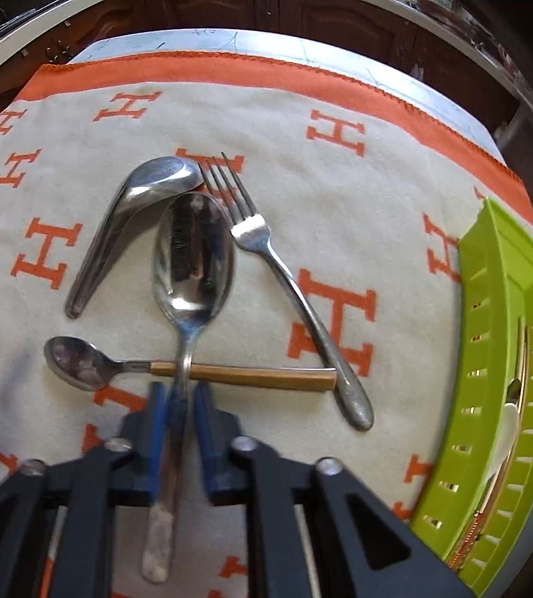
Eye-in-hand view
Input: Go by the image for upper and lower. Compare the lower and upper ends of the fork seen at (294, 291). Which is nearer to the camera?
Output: the lower end
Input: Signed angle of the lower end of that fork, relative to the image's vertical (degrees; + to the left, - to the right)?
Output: -31
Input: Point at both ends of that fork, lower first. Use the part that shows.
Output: (365, 431) and (201, 162)
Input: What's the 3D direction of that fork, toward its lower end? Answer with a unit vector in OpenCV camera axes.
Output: x=0.50, y=0.84, z=-0.21
